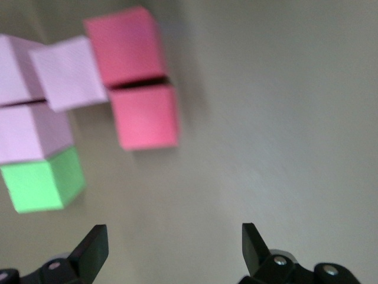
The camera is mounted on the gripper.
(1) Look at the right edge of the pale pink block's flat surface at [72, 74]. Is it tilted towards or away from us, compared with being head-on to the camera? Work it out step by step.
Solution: Normal (right, down, forward): (-0.07, 0.25, -0.97)
Result: towards us
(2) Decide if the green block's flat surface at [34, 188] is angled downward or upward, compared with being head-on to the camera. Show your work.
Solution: Normal (right, down, forward): (-0.07, 0.28, -0.96)
Result: downward
